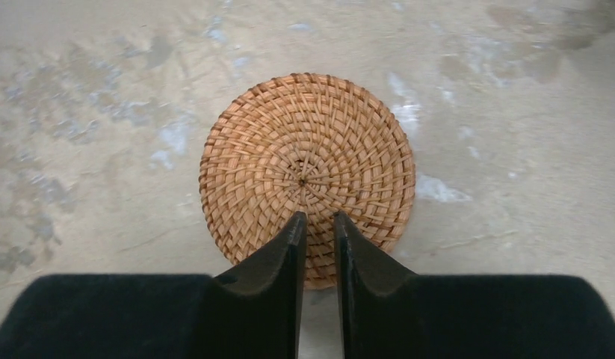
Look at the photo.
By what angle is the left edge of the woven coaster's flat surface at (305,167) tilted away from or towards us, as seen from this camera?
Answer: 8 degrees away
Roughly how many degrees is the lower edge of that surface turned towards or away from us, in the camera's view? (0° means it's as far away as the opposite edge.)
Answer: 8 degrees towards
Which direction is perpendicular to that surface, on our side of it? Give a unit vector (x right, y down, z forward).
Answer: (-0.13, -0.10, -0.99)
